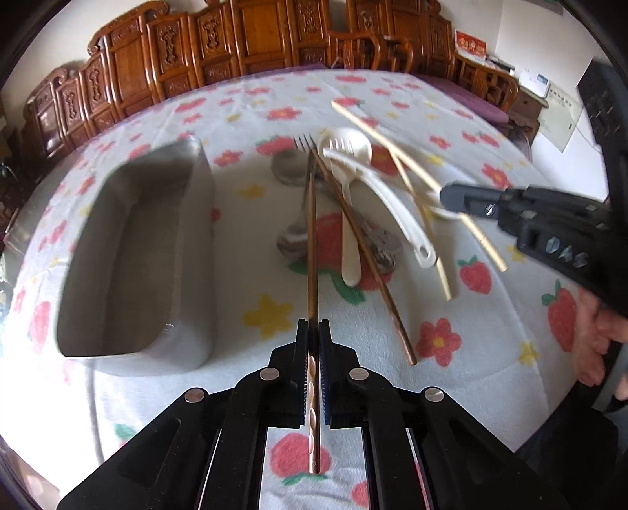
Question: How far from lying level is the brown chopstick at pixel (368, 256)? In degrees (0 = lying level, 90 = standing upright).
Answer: 3°

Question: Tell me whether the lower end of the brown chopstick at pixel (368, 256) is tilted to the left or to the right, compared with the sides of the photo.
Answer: to the right

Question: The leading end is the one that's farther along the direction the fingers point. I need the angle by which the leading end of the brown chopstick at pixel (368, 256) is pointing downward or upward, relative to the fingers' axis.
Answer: upward by 46°

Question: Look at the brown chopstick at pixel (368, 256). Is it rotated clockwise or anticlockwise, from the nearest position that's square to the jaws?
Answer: anticlockwise

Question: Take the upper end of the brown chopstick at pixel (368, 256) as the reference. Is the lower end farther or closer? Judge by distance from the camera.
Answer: closer

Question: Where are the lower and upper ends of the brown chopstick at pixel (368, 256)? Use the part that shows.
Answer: (414, 365) and (314, 150)

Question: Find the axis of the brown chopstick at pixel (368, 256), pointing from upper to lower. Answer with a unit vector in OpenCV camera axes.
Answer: [0.29, 0.82, -0.49]

